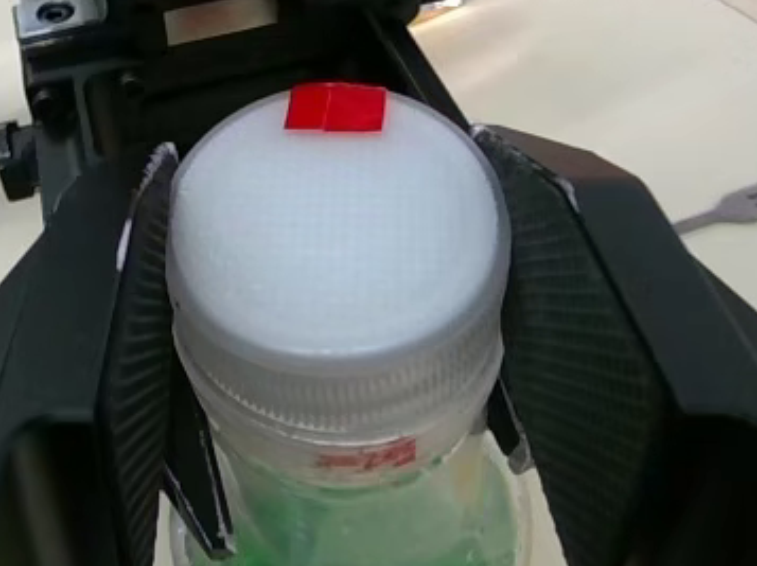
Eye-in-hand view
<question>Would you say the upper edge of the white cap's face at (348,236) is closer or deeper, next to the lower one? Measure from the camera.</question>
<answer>Deeper</answer>
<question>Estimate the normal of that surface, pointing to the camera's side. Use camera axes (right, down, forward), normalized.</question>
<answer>(0.02, -0.52, -0.85)</answer>
